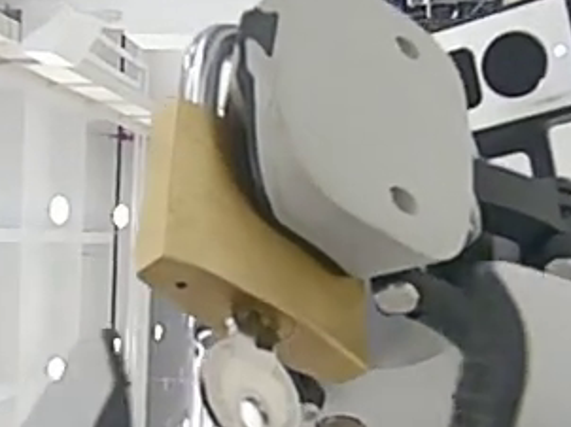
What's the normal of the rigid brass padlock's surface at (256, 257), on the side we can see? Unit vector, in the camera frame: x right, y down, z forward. (0.65, -0.50, -0.57)
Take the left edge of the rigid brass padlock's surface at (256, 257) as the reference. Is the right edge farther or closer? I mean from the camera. Farther
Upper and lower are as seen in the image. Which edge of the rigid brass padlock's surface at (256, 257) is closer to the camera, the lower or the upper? Lower
